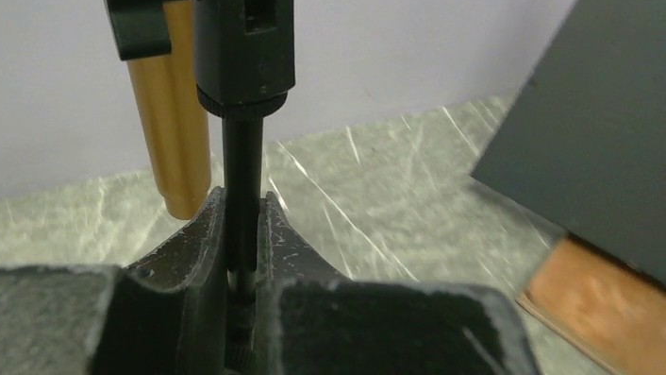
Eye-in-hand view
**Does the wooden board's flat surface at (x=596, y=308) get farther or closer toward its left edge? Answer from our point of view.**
closer

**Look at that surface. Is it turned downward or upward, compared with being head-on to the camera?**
upward

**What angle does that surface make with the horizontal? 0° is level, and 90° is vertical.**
1 deg

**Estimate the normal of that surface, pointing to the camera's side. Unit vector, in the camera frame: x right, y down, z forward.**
[0.17, -0.68, -0.71]

